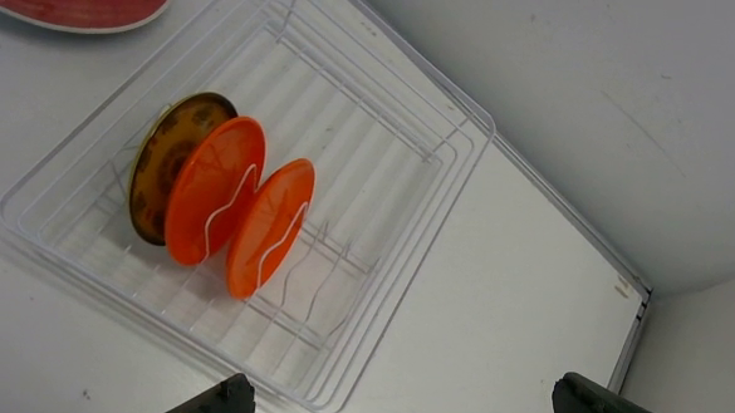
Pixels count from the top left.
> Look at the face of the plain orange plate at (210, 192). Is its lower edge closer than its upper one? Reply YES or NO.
NO
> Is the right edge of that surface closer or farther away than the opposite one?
Farther away
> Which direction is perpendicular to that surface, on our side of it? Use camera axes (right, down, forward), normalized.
(0.88, 0.40, -0.25)
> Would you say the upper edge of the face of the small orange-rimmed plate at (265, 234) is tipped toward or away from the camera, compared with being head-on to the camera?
Toward the camera
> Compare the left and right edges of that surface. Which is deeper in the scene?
The right edge
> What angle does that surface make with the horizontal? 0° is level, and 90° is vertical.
57°
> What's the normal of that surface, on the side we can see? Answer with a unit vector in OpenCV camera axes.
(0.85, 0.35, -0.40)
